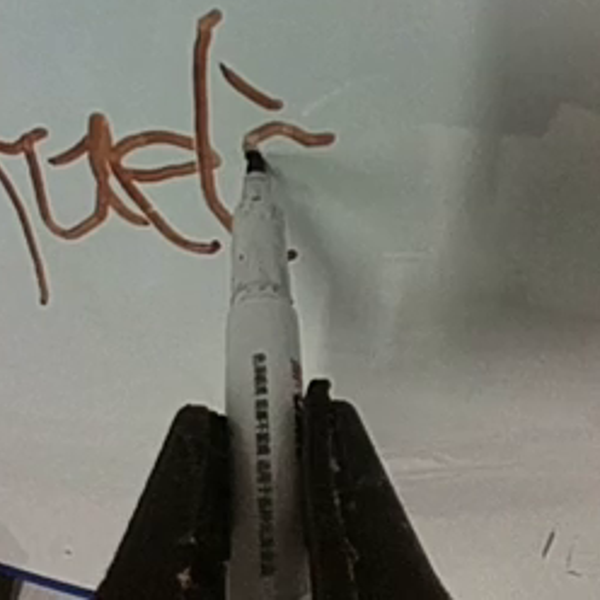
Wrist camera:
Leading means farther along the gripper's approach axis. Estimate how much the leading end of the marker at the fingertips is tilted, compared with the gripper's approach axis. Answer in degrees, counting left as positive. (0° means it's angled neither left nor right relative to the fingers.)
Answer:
1
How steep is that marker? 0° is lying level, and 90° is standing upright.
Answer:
29°
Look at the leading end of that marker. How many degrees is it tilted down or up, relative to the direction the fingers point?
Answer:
4° down
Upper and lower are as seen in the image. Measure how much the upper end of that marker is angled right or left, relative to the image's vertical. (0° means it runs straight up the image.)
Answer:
1° left
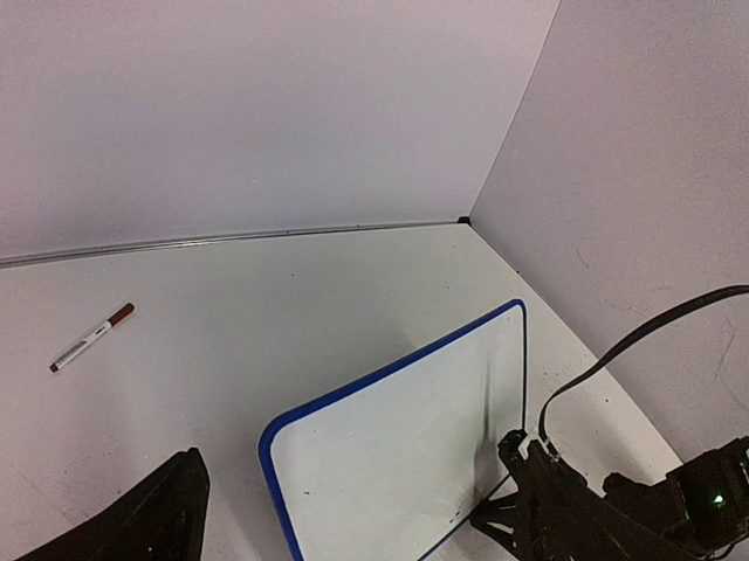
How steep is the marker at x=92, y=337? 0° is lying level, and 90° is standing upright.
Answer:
2°
